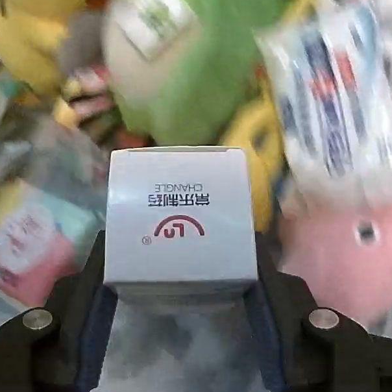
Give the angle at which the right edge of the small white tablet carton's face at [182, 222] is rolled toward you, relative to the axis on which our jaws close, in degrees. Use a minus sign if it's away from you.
1
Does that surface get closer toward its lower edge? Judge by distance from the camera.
Yes.
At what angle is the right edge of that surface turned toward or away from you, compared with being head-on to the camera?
0 degrees.
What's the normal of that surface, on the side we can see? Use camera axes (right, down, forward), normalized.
(0.03, -0.34, -0.94)
